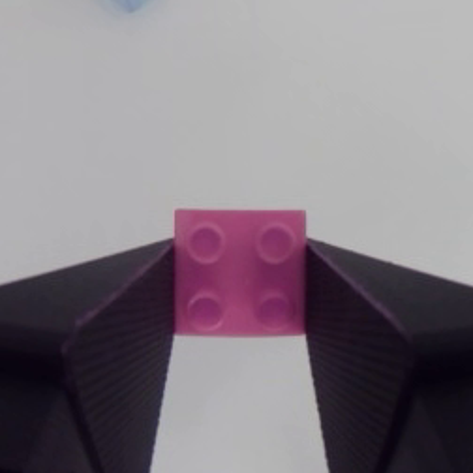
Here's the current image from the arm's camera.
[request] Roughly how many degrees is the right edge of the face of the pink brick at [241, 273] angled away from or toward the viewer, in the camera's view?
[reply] 0 degrees
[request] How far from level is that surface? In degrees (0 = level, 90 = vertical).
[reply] 14 degrees
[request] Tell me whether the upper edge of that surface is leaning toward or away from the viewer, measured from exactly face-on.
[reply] toward
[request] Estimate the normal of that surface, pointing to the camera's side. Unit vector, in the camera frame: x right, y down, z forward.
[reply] x=-0.01, y=0.08, z=-1.00
